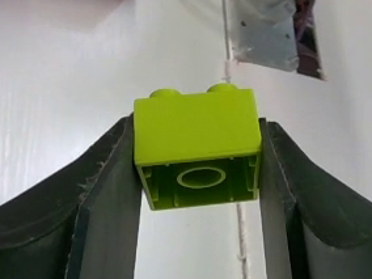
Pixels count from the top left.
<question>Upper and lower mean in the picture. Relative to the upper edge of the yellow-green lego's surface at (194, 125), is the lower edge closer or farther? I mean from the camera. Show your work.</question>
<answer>Normal (right, down, forward): x=-0.08, y=-0.46, z=-0.88
Result: closer</answer>
